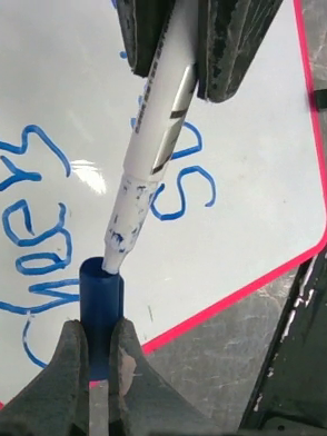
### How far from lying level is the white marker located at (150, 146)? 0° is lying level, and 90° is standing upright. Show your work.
Ends: upper (196, 0); lower (110, 273)
Axis, lower to upper (right, down, forward): x=0.30, y=-0.81, z=-0.50
Up: x=0.02, y=0.17, z=-0.98
Result: 21°.

